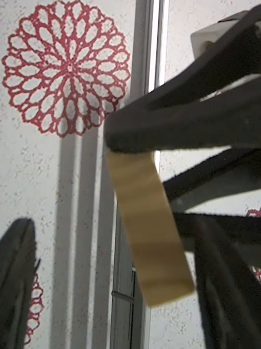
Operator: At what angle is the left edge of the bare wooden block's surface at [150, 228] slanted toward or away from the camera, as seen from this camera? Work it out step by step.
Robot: Normal (right, down, forward): x=-0.15, y=-0.07, z=-0.99
Result: Away by 5°
